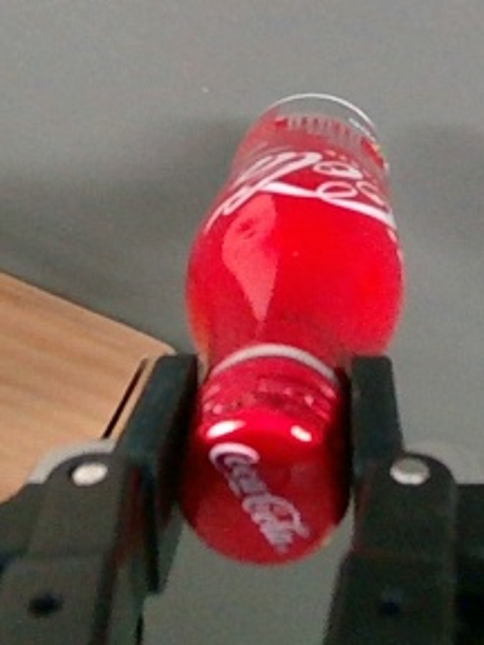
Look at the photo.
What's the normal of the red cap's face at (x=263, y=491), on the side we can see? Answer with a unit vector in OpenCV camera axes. (-0.04, 0.53, -0.85)
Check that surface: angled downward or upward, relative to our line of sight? down
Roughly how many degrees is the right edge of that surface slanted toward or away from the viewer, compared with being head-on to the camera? toward by 1°
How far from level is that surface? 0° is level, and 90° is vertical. 7°
